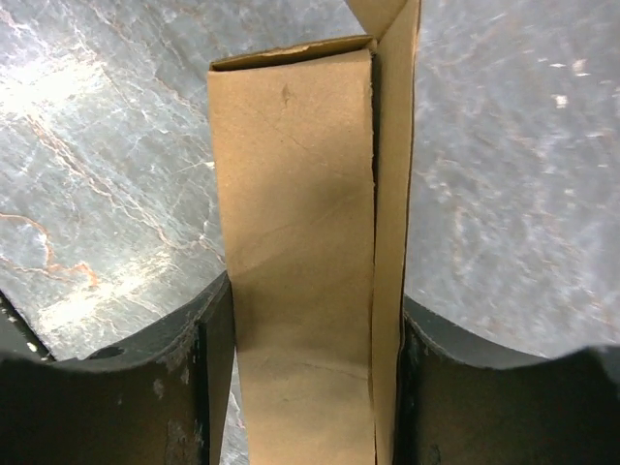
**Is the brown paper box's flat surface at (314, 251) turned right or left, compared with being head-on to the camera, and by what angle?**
left by 8 deg

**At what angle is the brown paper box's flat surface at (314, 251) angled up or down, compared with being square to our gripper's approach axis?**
up by 33 deg

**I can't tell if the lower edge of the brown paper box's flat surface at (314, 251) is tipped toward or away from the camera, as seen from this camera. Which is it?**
away from the camera

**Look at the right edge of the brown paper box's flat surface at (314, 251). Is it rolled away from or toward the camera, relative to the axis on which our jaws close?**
toward the camera

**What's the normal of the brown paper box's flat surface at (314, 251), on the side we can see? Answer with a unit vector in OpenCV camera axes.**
x=-0.14, y=0.29, z=-0.95

